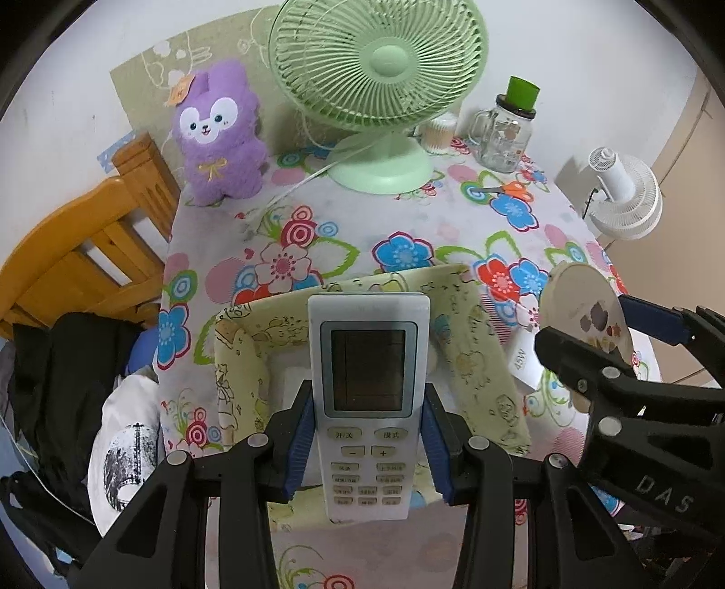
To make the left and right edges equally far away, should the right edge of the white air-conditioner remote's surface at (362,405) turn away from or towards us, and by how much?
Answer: turn it 2° away from us
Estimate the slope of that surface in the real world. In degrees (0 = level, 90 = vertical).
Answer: 36°
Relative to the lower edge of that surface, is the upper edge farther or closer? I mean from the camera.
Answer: closer
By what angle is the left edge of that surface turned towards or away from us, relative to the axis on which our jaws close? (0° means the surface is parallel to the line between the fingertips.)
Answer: 2° away
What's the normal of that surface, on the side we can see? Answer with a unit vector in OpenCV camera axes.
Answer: (-0.03, 0.12, -0.99)
